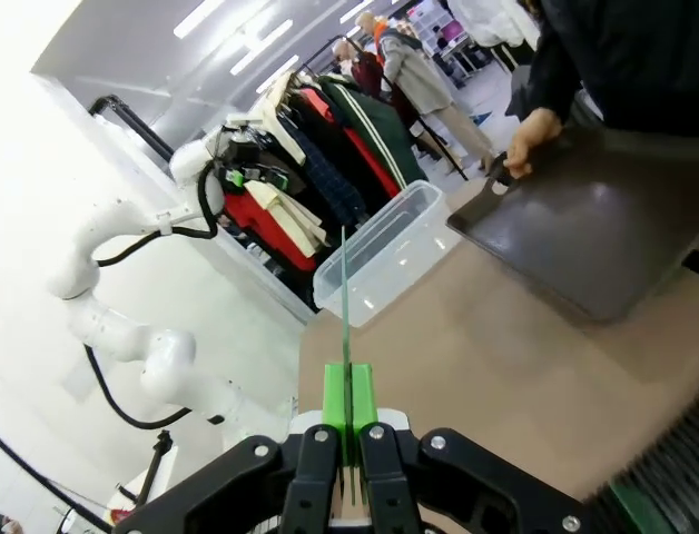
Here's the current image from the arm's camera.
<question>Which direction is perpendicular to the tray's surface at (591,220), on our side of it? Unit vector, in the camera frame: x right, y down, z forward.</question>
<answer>x=-0.68, y=-0.65, z=-0.33</answer>
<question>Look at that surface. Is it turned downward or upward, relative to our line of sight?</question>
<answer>upward</answer>
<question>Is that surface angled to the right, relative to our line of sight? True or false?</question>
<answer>false</answer>
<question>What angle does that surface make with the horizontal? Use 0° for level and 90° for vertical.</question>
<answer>3°</answer>
